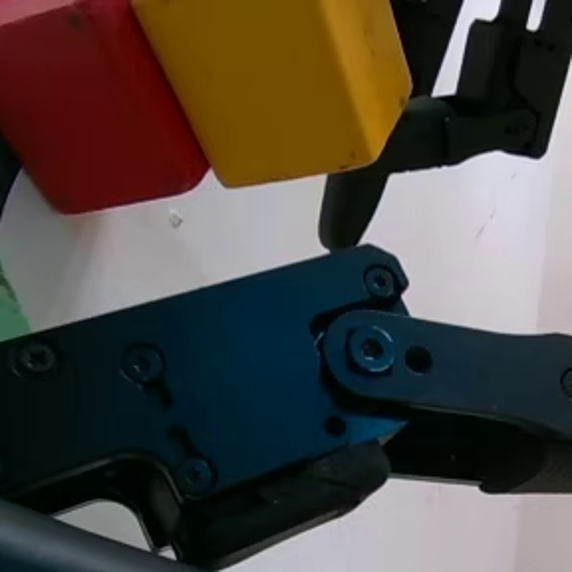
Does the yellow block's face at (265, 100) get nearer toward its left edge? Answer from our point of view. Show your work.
Normal (right, down, forward): x=-0.29, y=0.55, z=-0.78
Result: no
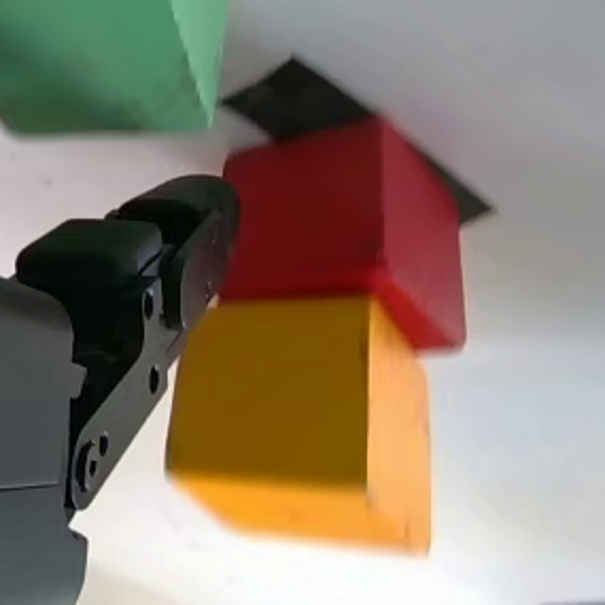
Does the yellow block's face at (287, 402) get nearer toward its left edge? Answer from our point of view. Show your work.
Normal (right, down, forward): x=-0.34, y=-0.42, z=-0.84
Result: no
